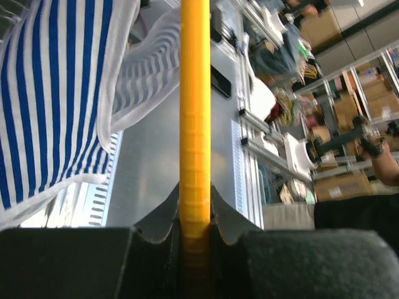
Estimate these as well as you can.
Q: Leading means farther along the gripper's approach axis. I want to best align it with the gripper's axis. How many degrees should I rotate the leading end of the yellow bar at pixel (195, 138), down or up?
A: turn it down by 39 deg
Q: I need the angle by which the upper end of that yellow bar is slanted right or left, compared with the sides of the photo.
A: 0 deg
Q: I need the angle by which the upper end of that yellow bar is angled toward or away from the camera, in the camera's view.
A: away from the camera by 6 deg
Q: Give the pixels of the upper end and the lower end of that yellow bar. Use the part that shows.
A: (195, 0) and (195, 268)
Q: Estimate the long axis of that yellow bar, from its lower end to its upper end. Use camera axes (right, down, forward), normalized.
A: x=0.00, y=-1.00, z=0.03
